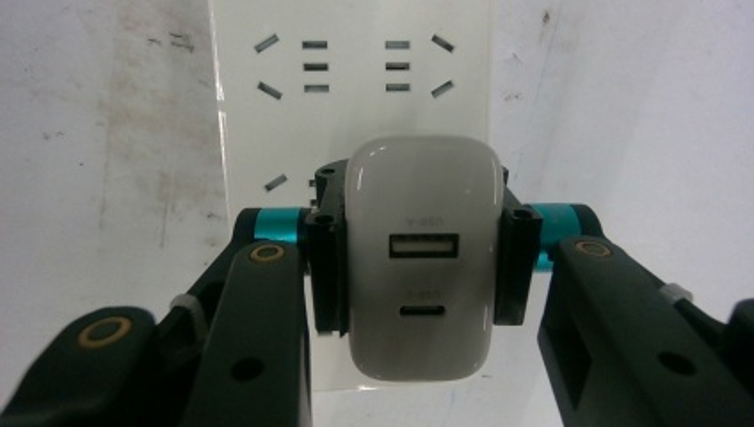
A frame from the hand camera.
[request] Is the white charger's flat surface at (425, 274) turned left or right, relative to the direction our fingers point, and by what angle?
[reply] 1° left.
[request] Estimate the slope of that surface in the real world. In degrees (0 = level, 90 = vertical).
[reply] 6°.
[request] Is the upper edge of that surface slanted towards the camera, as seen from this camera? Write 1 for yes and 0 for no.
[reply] 1
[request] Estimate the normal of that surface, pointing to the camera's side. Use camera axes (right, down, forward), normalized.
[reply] (0.00, 0.23, -0.97)
